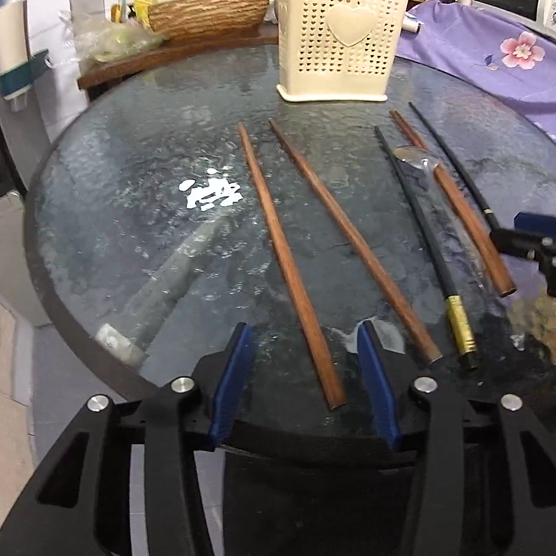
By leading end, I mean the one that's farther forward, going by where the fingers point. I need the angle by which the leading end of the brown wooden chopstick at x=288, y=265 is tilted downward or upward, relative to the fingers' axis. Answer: Upward by 36 deg.
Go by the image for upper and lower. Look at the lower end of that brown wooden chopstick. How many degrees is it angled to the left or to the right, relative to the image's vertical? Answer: To the right by 20 deg.
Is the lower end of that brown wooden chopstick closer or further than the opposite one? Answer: Closer.
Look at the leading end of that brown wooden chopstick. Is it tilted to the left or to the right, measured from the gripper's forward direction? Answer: To the left.
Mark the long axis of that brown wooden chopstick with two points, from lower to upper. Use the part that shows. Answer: x=341, y=406 and x=239, y=123
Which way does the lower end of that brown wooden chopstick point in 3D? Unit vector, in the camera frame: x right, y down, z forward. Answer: (0.26, 0.79, -0.56)
